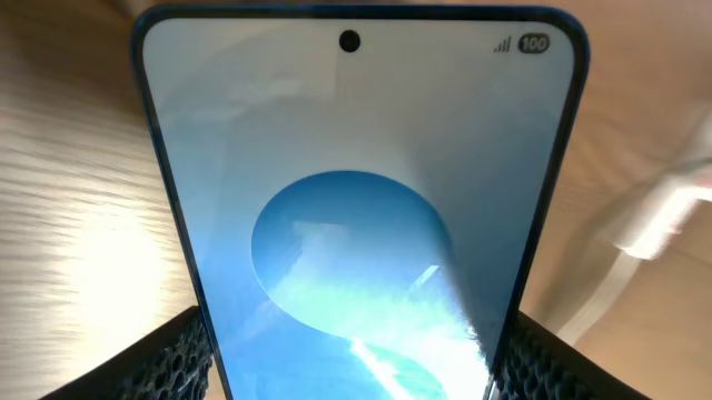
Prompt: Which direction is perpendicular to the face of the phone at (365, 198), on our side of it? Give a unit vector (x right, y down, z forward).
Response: x=-0.05, y=0.43, z=-0.90

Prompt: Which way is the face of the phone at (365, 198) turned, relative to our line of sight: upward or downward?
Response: Down

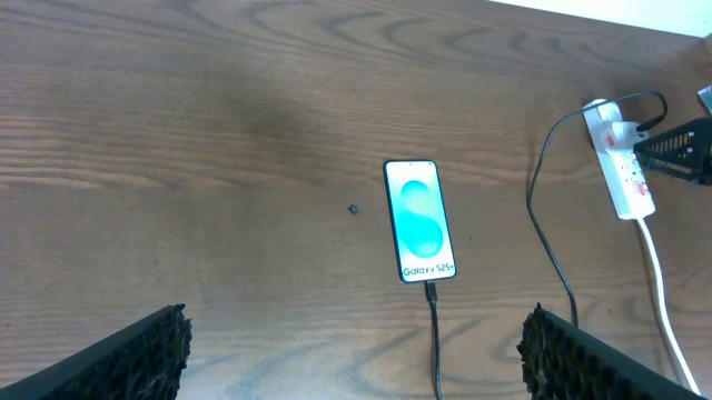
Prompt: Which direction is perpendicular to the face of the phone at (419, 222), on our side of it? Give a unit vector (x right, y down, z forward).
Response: x=0.24, y=-0.29, z=-0.93

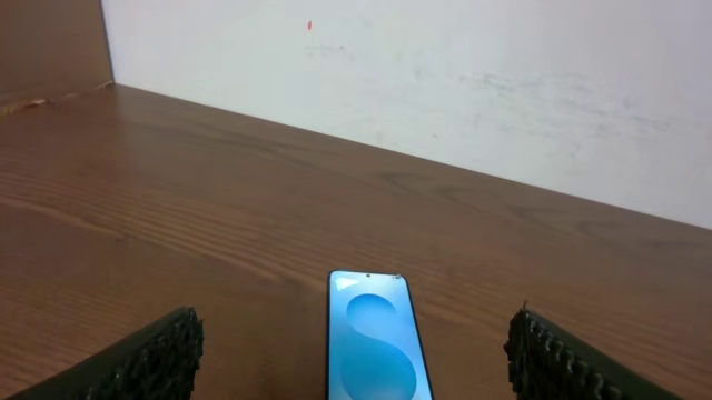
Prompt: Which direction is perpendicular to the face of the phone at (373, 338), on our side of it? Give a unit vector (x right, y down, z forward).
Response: x=0.17, y=-0.82, z=-0.54

